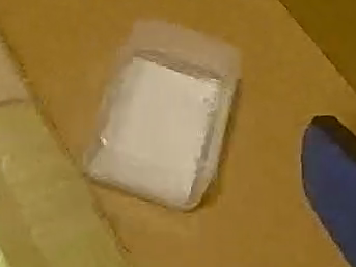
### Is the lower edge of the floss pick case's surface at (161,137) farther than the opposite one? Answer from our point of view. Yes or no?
no

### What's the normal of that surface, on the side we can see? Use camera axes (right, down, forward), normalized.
x=0.21, y=-0.55, z=-0.81

